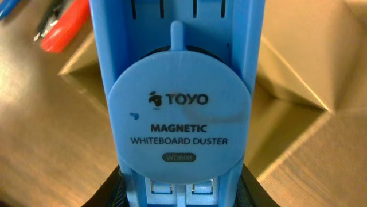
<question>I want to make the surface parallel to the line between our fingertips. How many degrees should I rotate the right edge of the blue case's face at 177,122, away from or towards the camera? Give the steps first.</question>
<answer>Normal (right, down, forward): [-0.02, 0.32, -0.95]
Line between the fingertips: [1.00, 0.01, 0.00]
Result: turn it away from the camera by 1°</answer>
